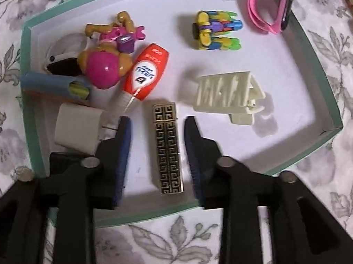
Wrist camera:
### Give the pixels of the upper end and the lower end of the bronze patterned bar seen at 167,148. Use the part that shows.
163,103 and 171,194

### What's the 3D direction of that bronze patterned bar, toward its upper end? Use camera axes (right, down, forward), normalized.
[-0.10, -0.99, 0.03]

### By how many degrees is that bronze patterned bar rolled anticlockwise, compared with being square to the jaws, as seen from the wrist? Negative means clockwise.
6

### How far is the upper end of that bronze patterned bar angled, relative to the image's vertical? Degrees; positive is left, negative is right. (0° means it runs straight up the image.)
5

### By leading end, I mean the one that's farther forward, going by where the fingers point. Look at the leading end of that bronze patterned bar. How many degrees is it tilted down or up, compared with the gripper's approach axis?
56 degrees up

